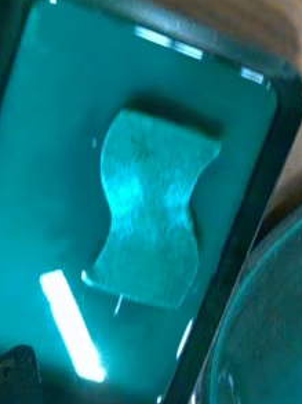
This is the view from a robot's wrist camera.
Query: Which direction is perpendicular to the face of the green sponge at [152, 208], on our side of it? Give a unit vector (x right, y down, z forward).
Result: x=0.00, y=0.22, z=-0.98
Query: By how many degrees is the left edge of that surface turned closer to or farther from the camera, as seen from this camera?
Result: 0°
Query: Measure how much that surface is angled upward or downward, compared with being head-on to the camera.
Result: 14° downward
